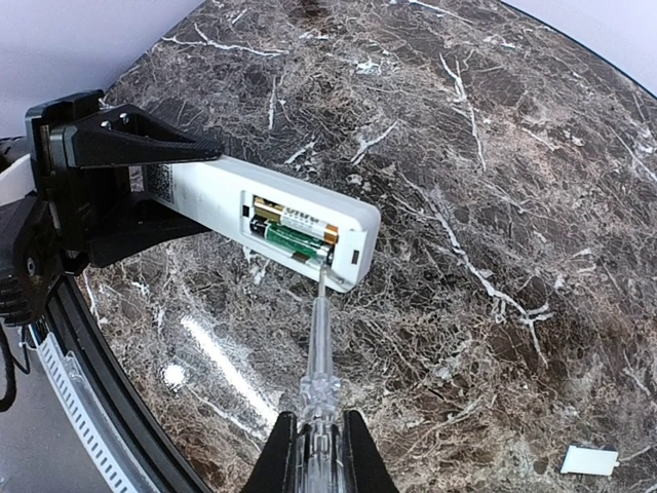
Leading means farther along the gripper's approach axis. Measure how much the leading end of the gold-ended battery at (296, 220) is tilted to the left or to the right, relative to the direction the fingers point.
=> 59° left.
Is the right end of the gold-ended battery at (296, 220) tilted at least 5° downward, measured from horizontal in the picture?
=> Yes.
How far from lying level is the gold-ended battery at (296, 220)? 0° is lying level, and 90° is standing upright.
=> 5°.
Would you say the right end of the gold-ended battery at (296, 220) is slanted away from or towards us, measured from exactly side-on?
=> Towards.
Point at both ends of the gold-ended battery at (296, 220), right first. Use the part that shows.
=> (339, 237) and (252, 204)
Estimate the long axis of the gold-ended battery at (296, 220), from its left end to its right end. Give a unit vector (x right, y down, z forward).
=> x=0.86, y=0.34, z=-0.38
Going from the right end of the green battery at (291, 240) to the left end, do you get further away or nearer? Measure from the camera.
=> Further away.
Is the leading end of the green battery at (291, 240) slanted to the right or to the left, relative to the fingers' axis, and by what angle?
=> 61° left.
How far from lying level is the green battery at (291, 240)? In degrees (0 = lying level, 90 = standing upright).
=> 3°.
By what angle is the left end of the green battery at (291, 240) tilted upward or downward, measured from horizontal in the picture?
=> 22° up.
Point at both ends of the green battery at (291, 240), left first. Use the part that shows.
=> (249, 222) and (333, 257)
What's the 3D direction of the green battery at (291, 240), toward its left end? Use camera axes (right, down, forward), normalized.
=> x=-0.87, y=-0.34, z=0.34
